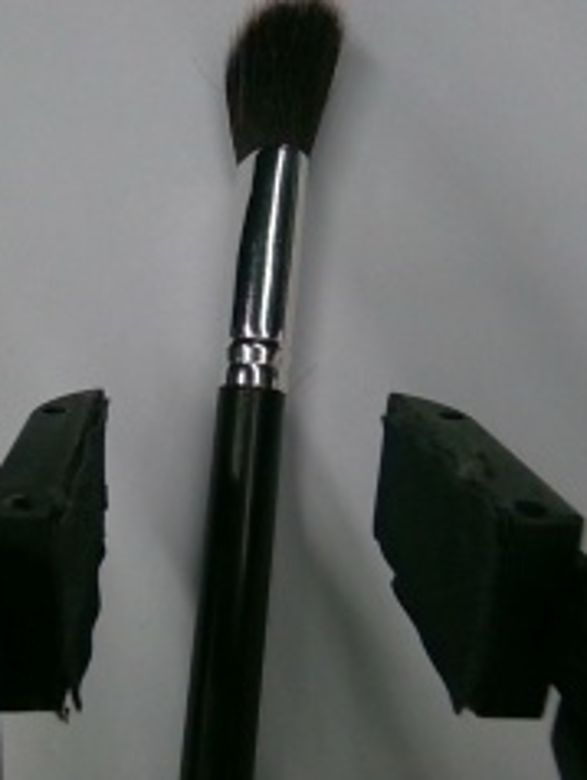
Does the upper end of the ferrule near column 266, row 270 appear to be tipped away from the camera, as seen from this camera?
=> Yes
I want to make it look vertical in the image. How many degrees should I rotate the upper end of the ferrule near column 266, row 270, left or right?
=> Turn it left by 5°
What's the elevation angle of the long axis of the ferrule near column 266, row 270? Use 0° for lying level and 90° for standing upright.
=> 3°
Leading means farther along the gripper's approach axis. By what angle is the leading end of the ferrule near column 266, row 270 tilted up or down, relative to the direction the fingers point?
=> Up by 62°
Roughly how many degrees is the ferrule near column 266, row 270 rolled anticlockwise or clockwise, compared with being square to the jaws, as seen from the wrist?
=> Clockwise by 6°
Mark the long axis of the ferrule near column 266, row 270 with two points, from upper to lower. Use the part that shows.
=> column 276, row 145 and column 257, row 388
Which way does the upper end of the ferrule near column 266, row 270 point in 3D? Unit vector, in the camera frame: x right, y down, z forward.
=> (0.07, -0.98, 0.20)
